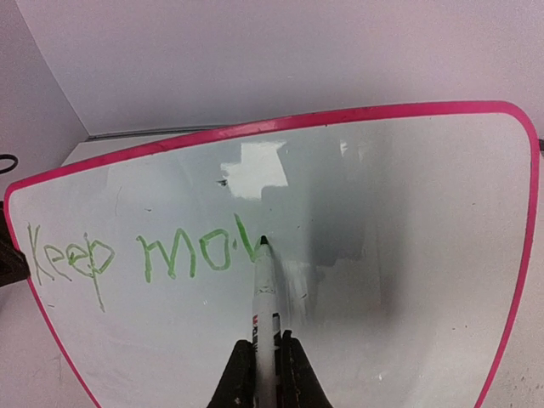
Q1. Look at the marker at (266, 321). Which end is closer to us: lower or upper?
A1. Lower

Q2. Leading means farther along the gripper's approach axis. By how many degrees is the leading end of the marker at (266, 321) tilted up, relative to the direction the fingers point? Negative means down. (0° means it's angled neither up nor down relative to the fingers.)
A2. -5

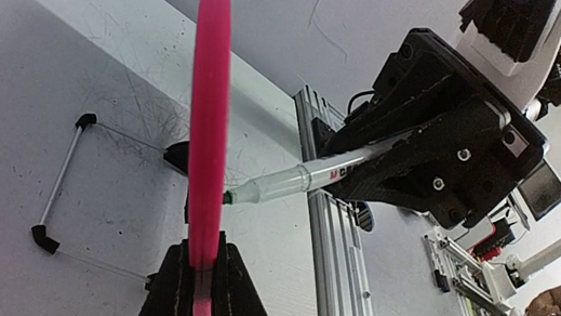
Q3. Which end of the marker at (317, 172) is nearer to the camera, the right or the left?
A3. Left

